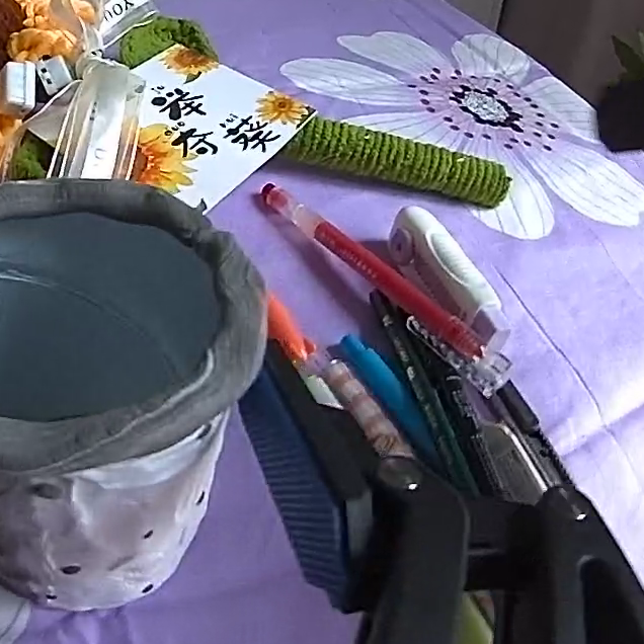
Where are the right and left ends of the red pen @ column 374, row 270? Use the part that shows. column 483, row 356 and column 262, row 187
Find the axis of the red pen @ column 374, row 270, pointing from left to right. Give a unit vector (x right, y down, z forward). x=0.65, y=0.57, z=-0.51
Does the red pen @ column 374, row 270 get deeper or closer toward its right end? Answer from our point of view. closer
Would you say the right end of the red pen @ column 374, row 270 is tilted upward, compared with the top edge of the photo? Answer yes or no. no
